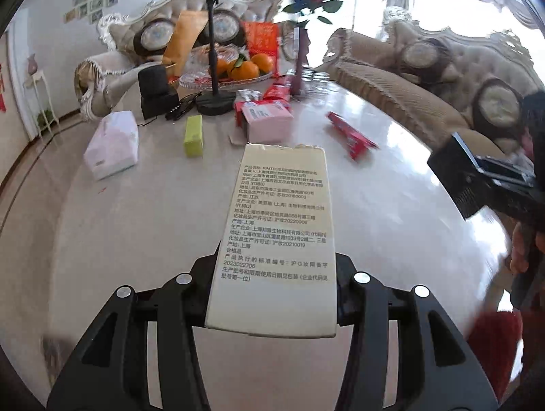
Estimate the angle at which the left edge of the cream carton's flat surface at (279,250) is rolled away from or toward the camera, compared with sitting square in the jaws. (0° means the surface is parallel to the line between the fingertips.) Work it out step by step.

Normal (right, down, forward): x=0.06, y=-0.53, z=-0.85
Line between the fingertips: x=1.00, y=0.01, z=0.02
Result: Toward by 3°

